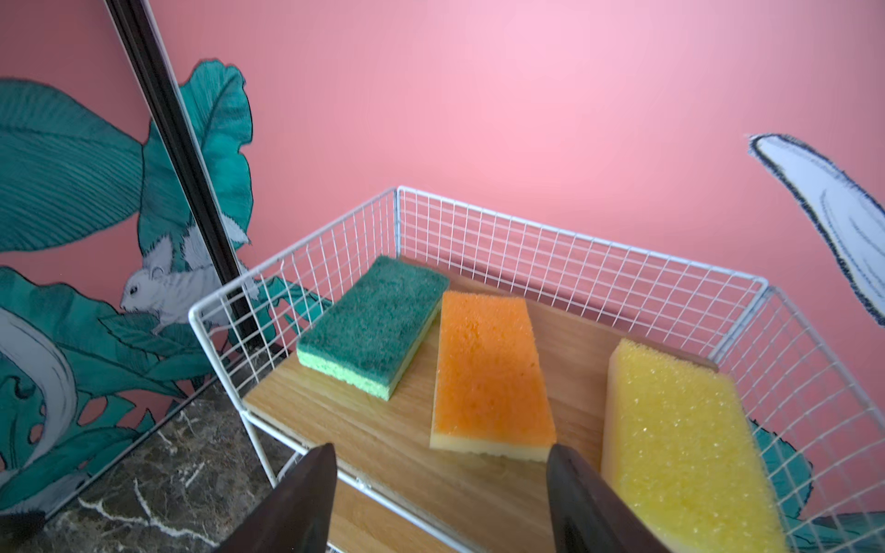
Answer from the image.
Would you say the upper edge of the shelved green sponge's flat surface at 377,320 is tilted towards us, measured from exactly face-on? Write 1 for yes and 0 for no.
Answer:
0
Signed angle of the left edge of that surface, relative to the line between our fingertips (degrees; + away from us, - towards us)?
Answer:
-4
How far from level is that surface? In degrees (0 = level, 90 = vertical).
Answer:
2°
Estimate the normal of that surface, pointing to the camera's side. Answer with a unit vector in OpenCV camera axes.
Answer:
(0.09, -0.80, -0.59)
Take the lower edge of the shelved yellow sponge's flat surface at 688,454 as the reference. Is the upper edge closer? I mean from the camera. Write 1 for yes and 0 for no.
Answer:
0
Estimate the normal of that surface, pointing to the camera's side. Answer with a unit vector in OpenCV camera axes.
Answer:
(0.05, -0.82, -0.57)
